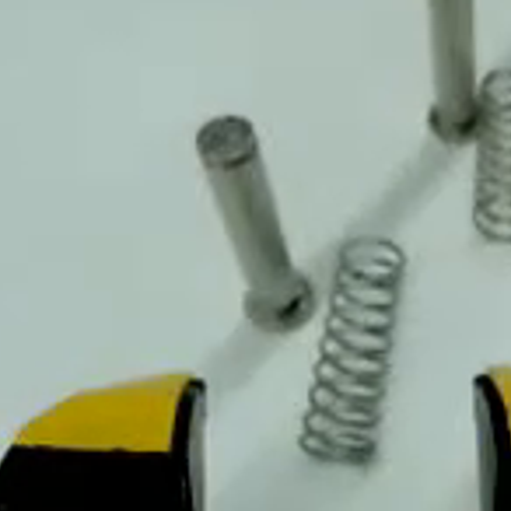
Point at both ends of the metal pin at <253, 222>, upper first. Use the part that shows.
<220, 116> and <287, 327>
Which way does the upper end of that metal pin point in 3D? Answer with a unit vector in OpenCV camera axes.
(-0.19, -0.59, -0.78)
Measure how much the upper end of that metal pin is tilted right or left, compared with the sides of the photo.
18° left
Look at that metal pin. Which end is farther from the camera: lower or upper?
lower
